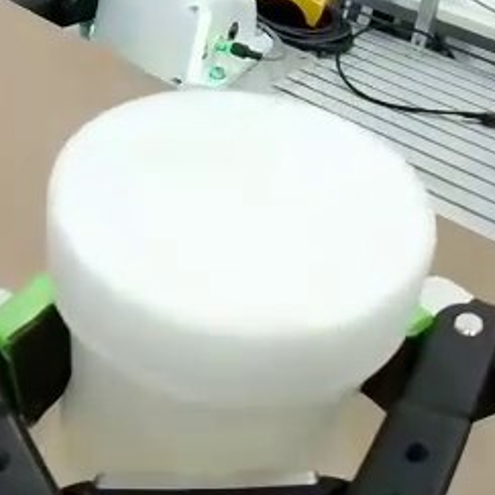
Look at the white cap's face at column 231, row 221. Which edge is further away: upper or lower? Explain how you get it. Normal (right, down, forward): x=0.08, y=-0.71, z=-0.70
Result: Upper.
